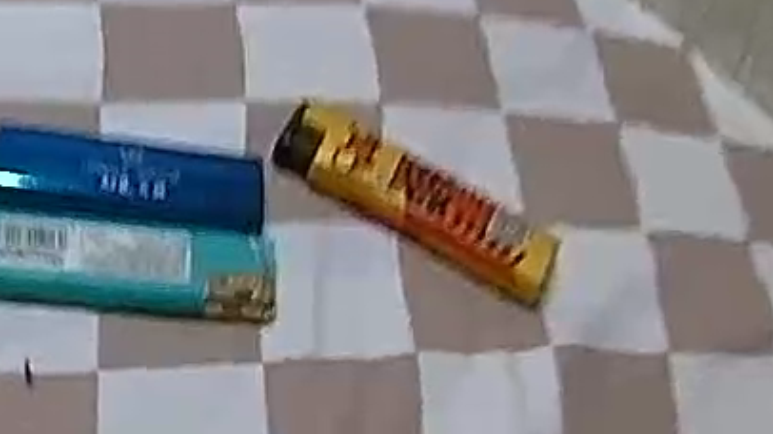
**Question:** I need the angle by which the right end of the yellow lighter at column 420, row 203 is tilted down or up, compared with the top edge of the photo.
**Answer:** 32 degrees down

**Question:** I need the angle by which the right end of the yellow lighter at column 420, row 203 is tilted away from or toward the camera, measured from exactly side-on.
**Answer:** 1 degree away

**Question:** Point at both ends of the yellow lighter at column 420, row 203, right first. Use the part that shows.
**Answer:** column 552, row 287 and column 284, row 122

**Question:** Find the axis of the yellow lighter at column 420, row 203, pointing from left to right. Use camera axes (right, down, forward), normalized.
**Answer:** (0.86, 0.51, 0.00)

